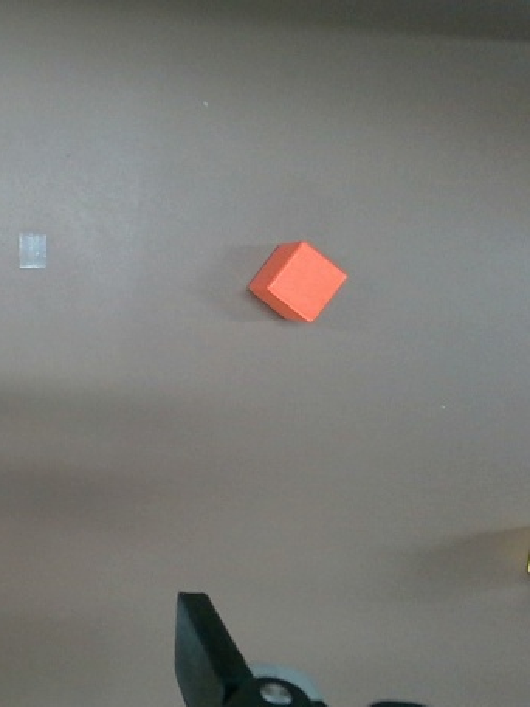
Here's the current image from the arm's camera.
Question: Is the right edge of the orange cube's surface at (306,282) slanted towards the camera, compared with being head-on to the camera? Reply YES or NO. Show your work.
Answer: Normal (right, down, forward): x=0.37, y=0.14, z=-0.92
Result: NO

